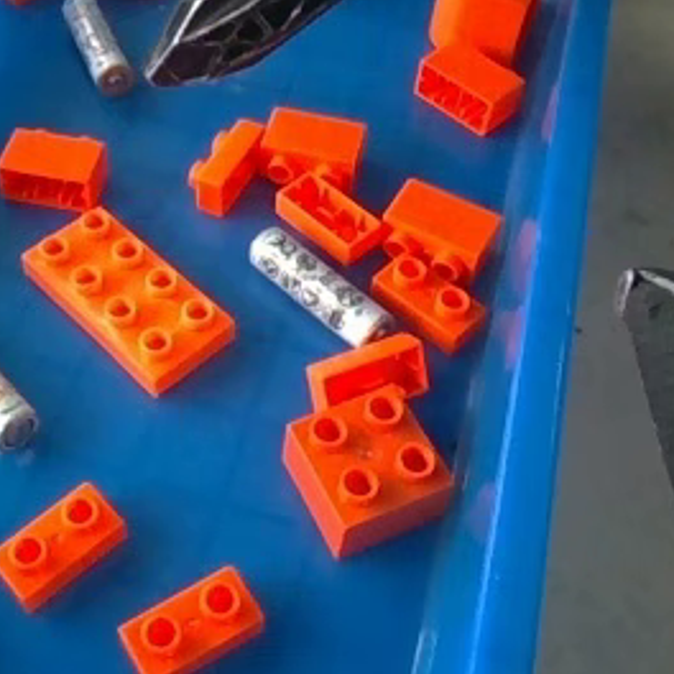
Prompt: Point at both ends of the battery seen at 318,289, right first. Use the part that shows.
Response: 384,341 and 254,238

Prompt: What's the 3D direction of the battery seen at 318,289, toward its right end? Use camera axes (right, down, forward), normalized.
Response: x=0.71, y=0.59, z=-0.39

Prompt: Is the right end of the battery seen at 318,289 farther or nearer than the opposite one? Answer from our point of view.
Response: Nearer.

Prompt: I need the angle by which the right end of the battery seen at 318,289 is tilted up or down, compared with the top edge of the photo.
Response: 38° down.

